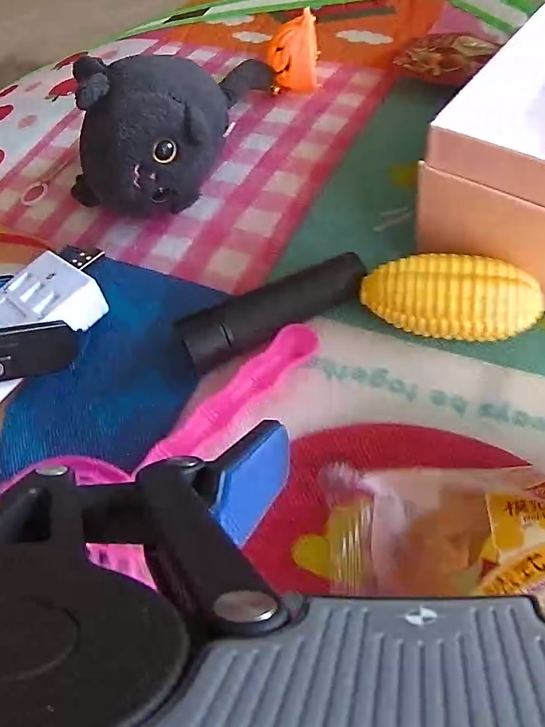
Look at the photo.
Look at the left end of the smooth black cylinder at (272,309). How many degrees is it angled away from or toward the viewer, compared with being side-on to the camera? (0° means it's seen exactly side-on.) 13° toward
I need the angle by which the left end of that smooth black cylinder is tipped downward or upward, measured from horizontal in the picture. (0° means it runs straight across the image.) 25° down
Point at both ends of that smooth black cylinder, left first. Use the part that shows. (181,352) and (365,265)
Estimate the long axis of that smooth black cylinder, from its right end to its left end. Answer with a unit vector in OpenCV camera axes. [-0.88, 0.44, -0.19]
